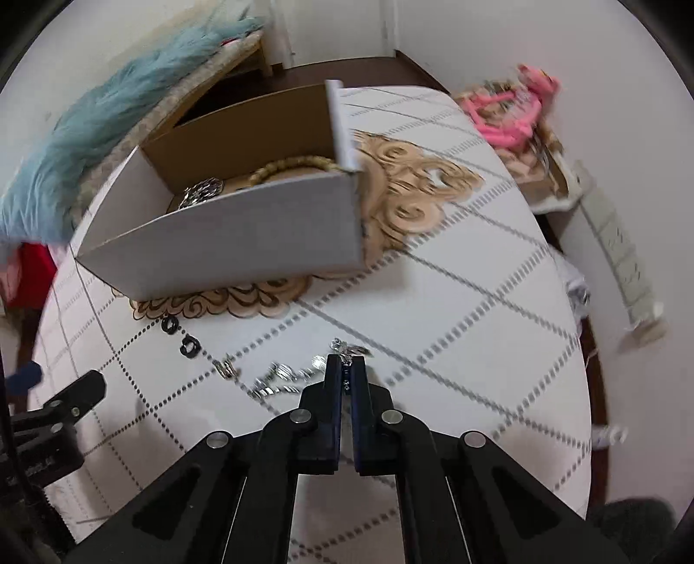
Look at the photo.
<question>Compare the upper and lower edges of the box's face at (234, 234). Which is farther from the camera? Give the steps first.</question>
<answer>Normal (right, down, forward): x=0.10, y=0.87, z=-0.48
Result: Lower.</answer>
